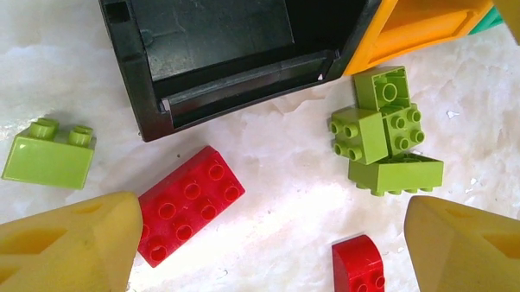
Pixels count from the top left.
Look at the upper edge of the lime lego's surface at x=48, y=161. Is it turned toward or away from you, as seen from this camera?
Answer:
toward me
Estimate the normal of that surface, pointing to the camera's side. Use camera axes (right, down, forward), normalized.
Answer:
(0.41, 0.20, -0.89)
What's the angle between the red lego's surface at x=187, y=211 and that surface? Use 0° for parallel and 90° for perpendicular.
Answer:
5°
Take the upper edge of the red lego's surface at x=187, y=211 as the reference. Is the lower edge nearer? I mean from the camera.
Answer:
nope
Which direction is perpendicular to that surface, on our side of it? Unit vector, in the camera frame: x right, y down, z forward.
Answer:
(0.39, 0.13, -0.91)
